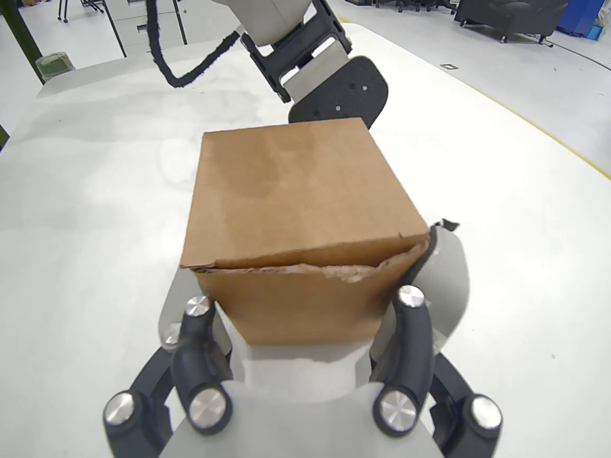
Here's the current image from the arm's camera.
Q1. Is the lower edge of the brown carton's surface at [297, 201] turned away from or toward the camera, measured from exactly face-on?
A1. Toward

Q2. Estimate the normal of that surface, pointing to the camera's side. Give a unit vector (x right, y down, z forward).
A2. [-0.05, -0.63, -0.77]

